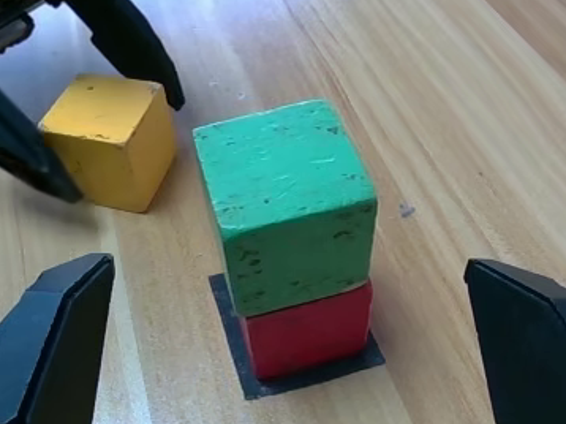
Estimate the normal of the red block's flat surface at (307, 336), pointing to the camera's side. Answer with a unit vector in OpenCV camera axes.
x=0.29, y=0.70, z=-0.65
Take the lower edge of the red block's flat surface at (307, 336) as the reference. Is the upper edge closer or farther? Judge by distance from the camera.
Closer.
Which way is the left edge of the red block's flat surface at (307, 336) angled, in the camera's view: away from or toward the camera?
Toward the camera.
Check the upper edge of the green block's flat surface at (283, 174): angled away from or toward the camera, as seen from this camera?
Away from the camera.
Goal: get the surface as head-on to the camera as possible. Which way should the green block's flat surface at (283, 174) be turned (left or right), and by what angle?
Turn it right by 3°.
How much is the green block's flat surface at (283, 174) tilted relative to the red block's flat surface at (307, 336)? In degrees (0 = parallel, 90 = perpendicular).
89°.
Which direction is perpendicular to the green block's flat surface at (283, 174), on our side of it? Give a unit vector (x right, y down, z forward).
x=-0.04, y=-0.66, z=-0.75
